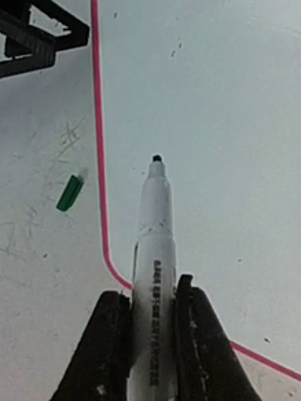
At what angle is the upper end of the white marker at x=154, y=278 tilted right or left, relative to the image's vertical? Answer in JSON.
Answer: {"direction": "right", "degrees": 1}
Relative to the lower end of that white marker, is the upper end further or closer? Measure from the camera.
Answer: Further
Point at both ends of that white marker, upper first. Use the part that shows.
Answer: x=156, y=155 and x=151, y=400
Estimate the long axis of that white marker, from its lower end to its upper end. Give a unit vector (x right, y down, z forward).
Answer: x=0.02, y=-0.64, z=0.77
